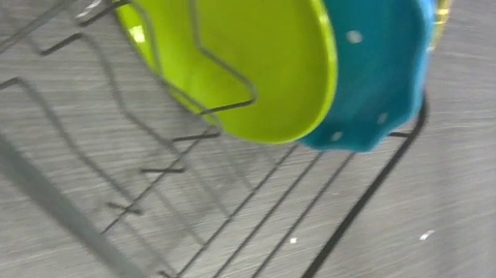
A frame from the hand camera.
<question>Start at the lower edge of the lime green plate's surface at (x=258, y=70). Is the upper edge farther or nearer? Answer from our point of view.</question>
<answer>Nearer.</answer>
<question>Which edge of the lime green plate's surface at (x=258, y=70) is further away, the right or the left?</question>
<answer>The left edge.</answer>
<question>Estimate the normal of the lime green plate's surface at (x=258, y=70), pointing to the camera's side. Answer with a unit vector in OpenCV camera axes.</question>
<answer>(-0.50, 0.58, -0.64)</answer>
